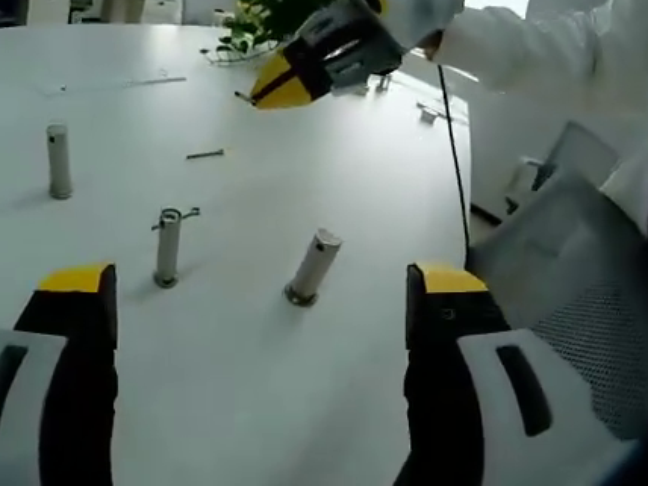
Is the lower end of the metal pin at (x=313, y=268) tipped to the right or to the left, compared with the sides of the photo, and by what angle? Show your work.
Ends: lower (x=294, y=304); upper (x=331, y=232)
Result: To the left by 27 degrees.
